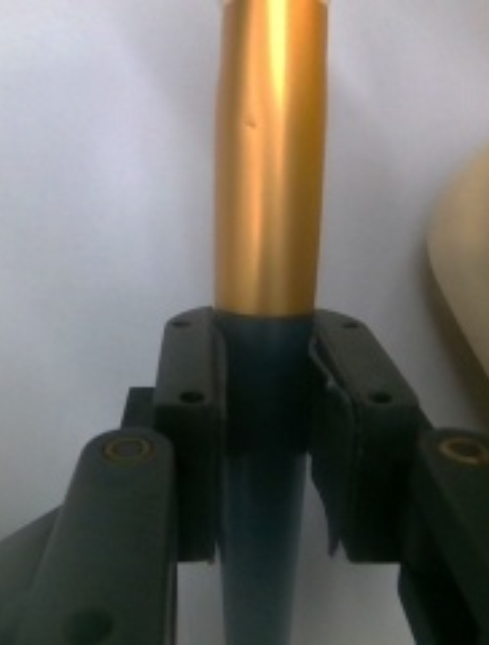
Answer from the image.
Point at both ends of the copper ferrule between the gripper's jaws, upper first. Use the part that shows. (x=273, y=0) and (x=266, y=316)
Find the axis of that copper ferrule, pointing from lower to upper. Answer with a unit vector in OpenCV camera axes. (0.01, -0.96, -0.28)
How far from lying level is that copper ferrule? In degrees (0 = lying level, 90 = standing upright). 16 degrees
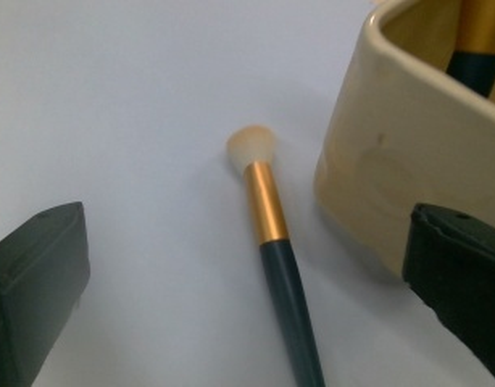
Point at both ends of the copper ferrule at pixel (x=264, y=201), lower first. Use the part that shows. (x=274, y=241) and (x=254, y=162)
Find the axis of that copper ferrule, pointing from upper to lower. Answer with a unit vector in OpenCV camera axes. (0.20, 0.89, -0.41)
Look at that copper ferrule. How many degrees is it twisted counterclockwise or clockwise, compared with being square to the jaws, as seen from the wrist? Counterclockwise by 13 degrees
